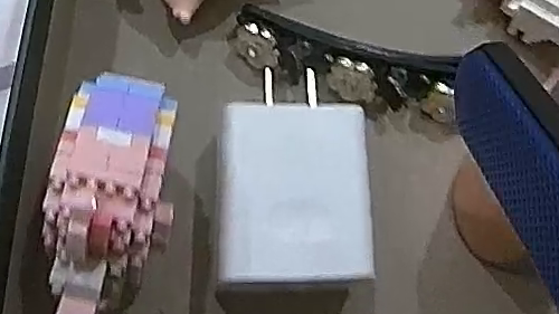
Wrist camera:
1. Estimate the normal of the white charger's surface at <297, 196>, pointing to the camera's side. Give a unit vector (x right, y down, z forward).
[0.17, -0.32, -0.93]
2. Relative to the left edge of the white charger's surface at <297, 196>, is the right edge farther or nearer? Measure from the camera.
farther
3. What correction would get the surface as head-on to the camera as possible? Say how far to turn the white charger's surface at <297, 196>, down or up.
turn it down by 16 deg
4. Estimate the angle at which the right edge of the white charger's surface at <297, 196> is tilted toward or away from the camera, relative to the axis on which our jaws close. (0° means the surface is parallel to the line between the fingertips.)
away from the camera by 1 deg
